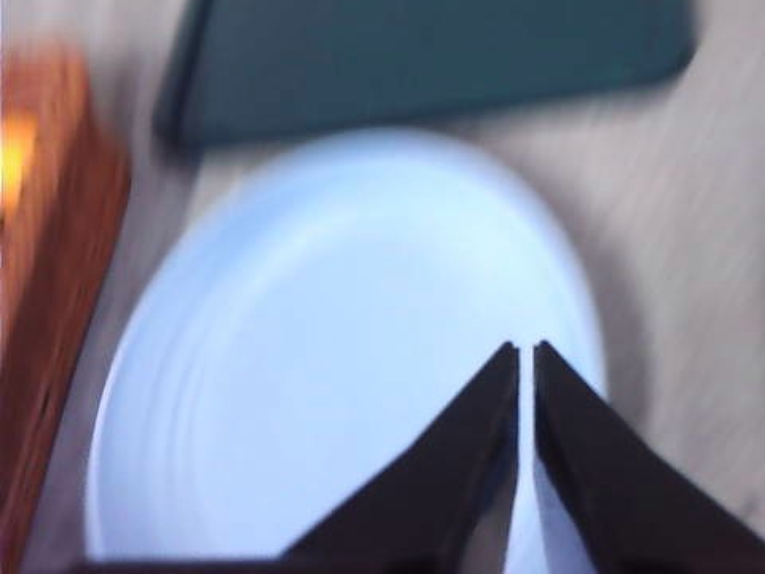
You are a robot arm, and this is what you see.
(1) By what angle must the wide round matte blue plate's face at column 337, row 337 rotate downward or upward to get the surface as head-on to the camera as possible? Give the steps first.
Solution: Normal (right, down, forward): x=-0.54, y=-0.24, z=-0.81
Result: turn it 13° down
